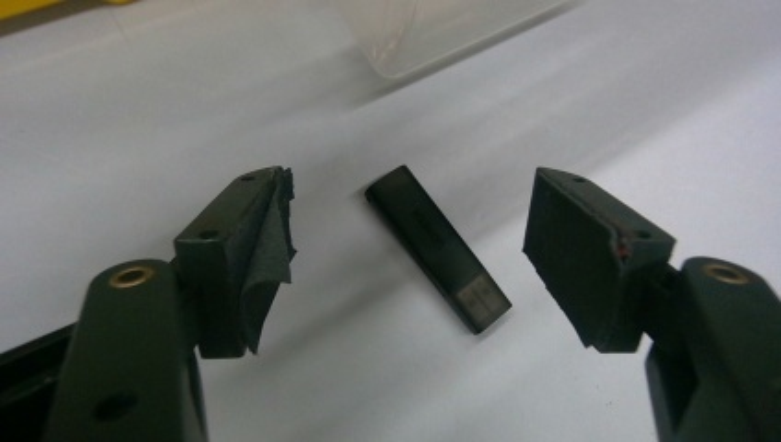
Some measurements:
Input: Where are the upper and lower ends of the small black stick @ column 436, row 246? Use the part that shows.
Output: column 380, row 176 and column 495, row 320
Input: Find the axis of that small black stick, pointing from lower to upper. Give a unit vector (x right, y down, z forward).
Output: [-0.61, -0.77, 0.17]
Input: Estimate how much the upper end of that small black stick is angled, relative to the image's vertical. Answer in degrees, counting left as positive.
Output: 39
